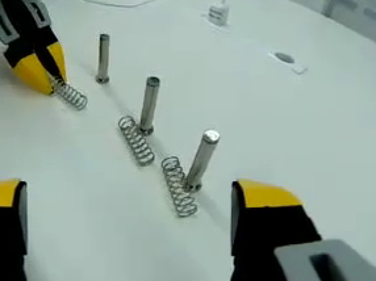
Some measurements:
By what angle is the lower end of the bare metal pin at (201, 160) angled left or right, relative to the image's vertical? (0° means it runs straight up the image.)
left by 22 degrees
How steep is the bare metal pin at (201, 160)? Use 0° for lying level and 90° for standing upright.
90 degrees
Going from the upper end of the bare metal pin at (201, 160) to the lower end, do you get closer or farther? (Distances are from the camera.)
farther
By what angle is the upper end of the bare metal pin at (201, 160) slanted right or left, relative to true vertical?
0 degrees
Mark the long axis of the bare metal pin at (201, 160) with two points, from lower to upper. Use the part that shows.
(188, 191) and (213, 130)
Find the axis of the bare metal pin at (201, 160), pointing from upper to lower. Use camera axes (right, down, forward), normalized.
x=-0.22, y=0.70, z=0.67
